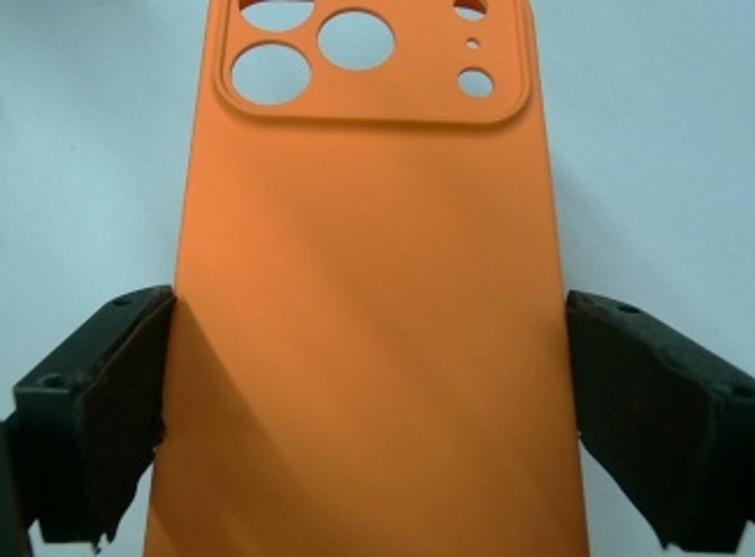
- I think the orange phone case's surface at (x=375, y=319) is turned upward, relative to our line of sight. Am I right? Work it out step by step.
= Normal (right, down, forward): x=0.08, y=-0.26, z=-0.96
Result: Yes.
